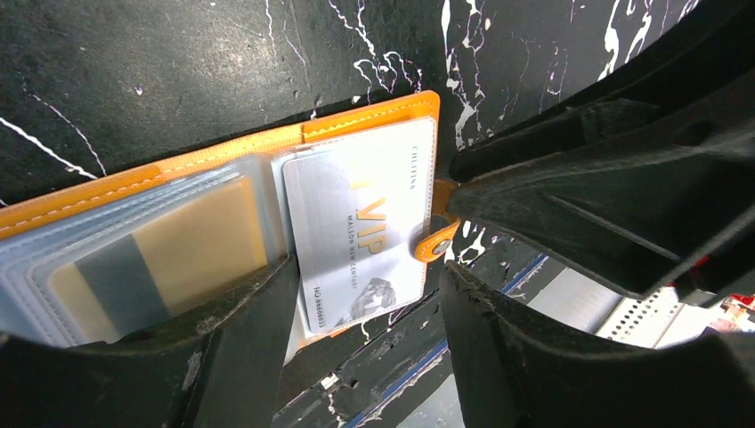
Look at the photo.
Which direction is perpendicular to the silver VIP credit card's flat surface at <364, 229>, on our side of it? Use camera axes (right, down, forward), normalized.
[0.51, 0.47, -0.72]

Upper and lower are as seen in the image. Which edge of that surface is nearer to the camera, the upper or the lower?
Upper.

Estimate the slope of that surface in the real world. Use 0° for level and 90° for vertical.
8°.

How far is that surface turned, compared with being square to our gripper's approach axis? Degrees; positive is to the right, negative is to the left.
31

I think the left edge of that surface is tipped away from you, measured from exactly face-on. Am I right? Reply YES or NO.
NO

